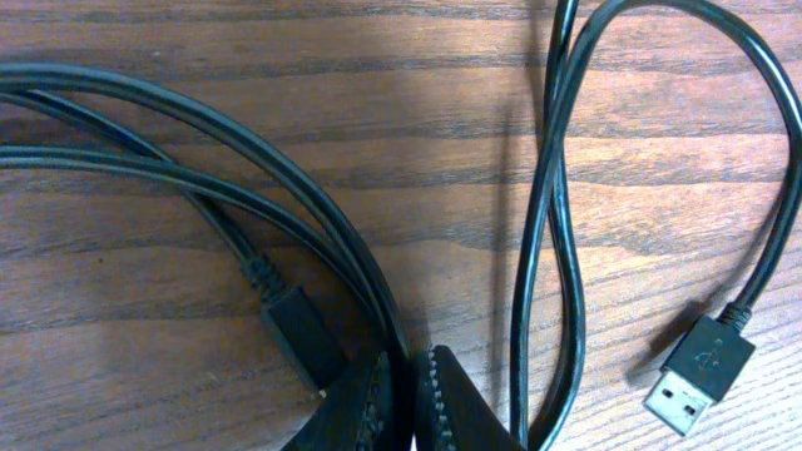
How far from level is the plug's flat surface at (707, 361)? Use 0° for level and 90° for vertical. 37°
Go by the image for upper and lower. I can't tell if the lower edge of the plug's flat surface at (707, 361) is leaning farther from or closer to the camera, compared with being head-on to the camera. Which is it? closer to the camera
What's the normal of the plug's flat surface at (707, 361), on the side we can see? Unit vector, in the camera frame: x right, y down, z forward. (-0.09, -0.46, -0.88)
